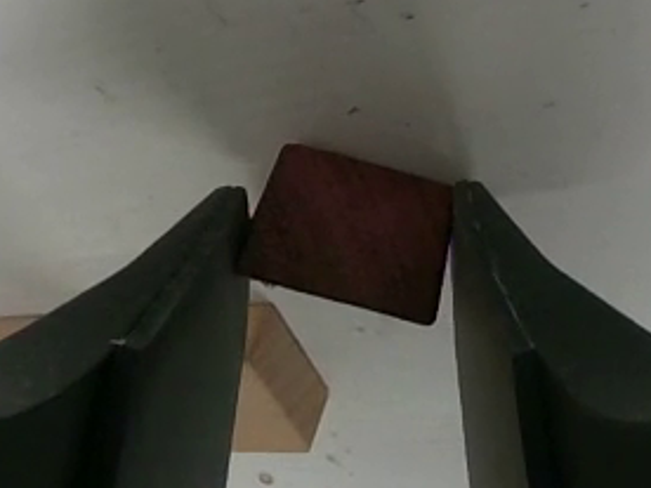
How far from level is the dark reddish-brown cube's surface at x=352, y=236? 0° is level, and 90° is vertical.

88 deg

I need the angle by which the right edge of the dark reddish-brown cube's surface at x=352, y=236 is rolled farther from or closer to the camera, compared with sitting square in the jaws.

8 deg farther

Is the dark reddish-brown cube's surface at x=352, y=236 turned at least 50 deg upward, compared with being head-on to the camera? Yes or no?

no

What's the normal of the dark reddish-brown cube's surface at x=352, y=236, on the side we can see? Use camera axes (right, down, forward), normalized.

[0.09, -0.61, -0.79]

